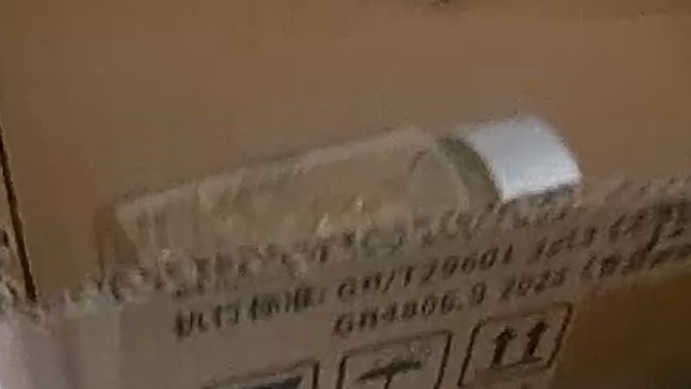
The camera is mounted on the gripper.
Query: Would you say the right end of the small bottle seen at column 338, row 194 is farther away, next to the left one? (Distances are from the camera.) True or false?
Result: True
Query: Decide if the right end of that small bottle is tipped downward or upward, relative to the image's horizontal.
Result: Up
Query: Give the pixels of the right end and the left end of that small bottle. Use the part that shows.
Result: column 575, row 150 and column 102, row 246
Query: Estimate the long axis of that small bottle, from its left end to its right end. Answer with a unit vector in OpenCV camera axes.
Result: x=0.92, y=-0.19, z=0.33
